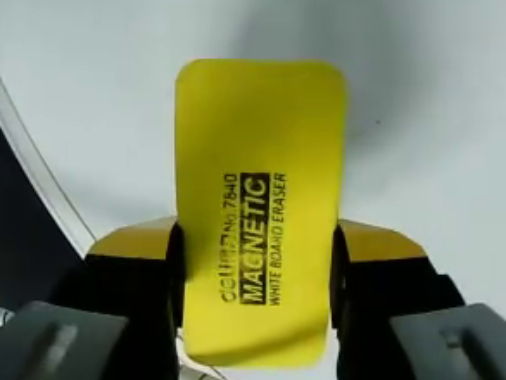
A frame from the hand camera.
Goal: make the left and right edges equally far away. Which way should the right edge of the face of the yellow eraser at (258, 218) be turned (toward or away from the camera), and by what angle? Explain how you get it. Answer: Normal (right, down, forward): [-0.04, 0.26, -0.97]
Result: turn it 1° away from the camera
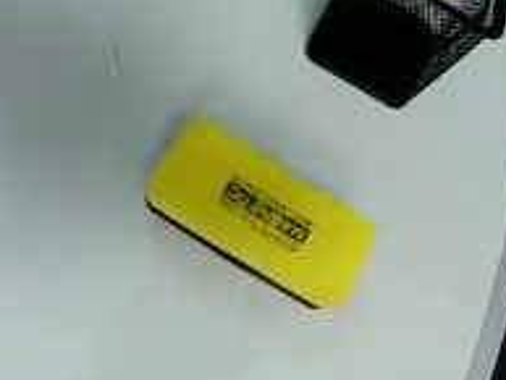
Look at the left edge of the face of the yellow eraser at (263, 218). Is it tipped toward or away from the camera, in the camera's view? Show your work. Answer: Normal (right, down, forward): [0.22, -0.27, -0.94]
Result: toward the camera
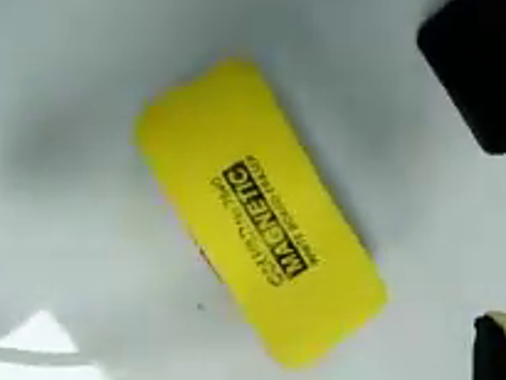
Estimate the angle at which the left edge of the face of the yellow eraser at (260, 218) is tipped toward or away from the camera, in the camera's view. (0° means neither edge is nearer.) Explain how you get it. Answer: Normal (right, down, forward): [0.21, 0.00, -0.98]
Result: 13° toward the camera
